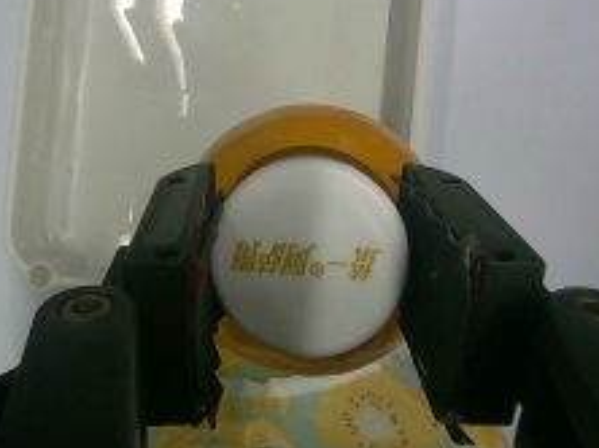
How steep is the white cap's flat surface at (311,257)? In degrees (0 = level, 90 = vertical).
6°.
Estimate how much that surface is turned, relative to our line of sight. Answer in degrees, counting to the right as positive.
2
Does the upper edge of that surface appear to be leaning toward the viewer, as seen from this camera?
Yes.
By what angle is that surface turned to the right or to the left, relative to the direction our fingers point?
4° left.
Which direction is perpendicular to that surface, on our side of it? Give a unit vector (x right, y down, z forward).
x=0.02, y=0.09, z=-1.00
